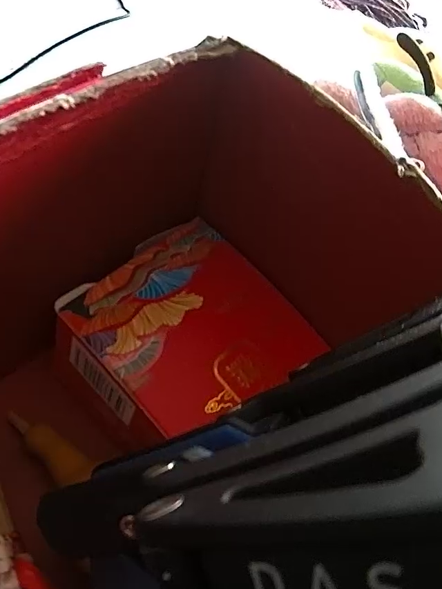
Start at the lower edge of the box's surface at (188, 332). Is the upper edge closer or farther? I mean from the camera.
Farther.

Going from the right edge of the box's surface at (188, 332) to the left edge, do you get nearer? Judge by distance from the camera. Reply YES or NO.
YES

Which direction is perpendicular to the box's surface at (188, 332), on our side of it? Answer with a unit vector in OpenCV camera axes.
[0.26, -0.57, -0.78]

